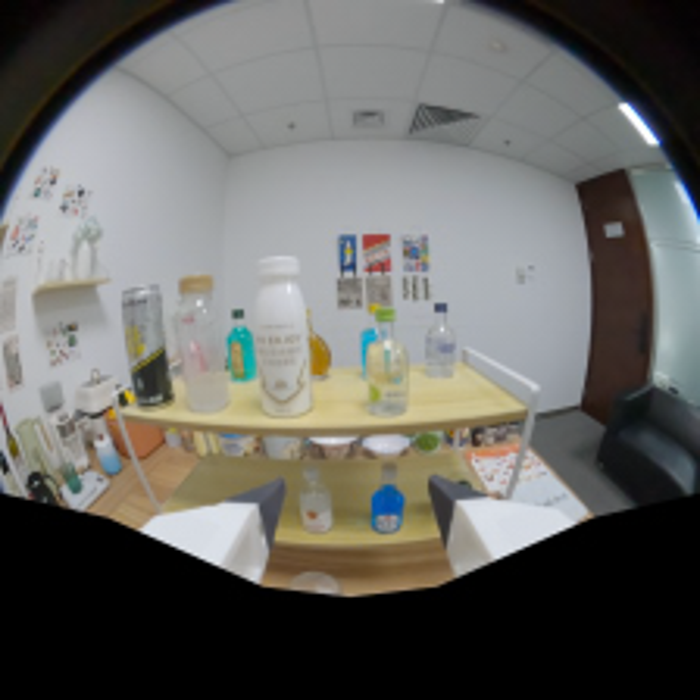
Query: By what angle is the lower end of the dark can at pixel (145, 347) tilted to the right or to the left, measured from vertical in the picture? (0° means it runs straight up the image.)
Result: 7° right.
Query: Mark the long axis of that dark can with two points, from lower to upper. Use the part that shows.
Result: (156, 406) and (141, 287)
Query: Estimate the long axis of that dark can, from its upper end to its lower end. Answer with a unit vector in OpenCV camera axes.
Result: (0.03, 0.98, 0.19)
